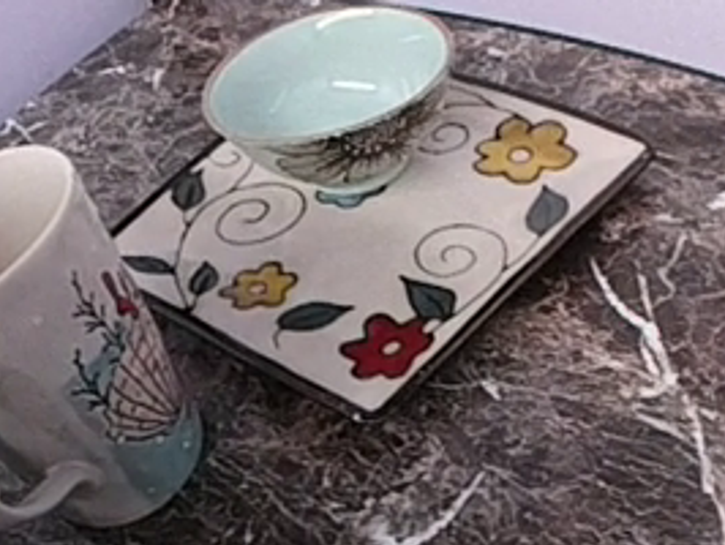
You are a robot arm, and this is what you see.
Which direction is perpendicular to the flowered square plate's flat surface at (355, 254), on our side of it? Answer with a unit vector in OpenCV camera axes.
[-0.23, -0.73, -0.64]
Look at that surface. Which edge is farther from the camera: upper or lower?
upper
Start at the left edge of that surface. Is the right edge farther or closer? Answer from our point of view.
closer
